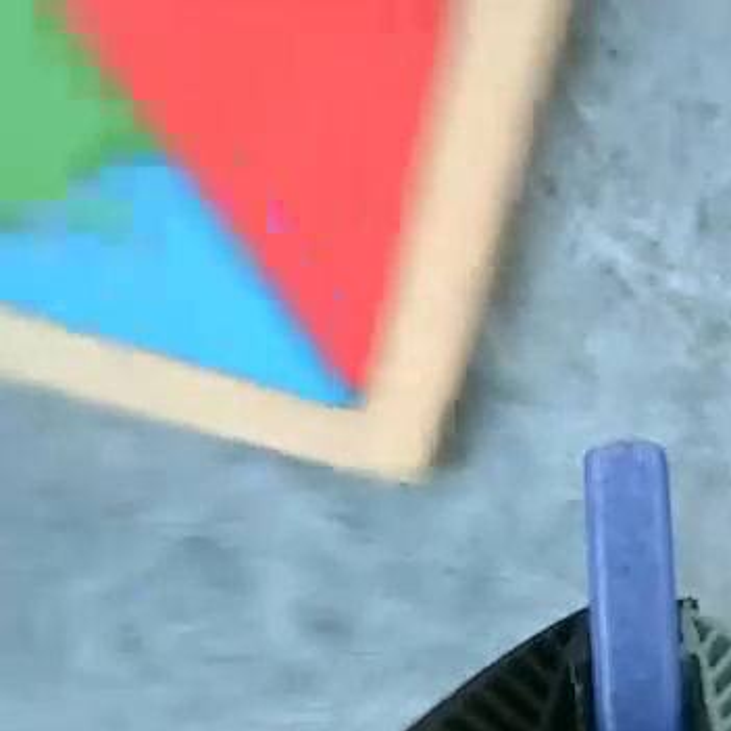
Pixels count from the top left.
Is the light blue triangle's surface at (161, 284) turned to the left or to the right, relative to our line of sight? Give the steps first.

Normal (right, down, forward): x=-0.20, y=0.49, z=-0.85
Result: left

